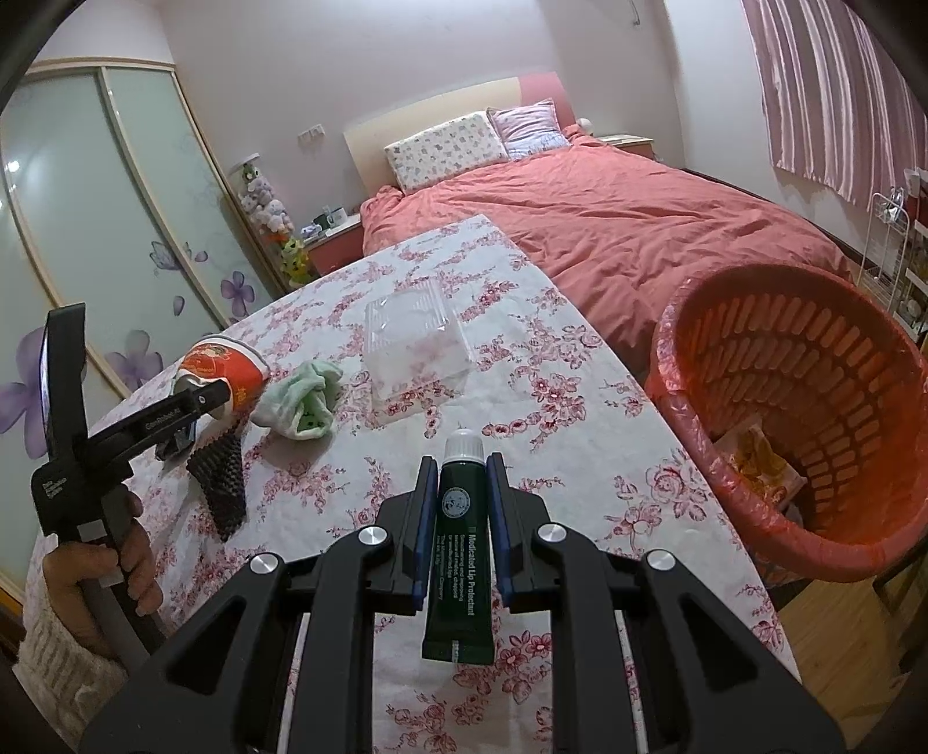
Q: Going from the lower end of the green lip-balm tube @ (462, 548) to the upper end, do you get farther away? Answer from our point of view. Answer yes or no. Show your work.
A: Ends: upper (465, 429); lower (459, 664)
Axis, lower to upper (right, down, forward): (0.02, -0.68, 0.73)
Result: Yes
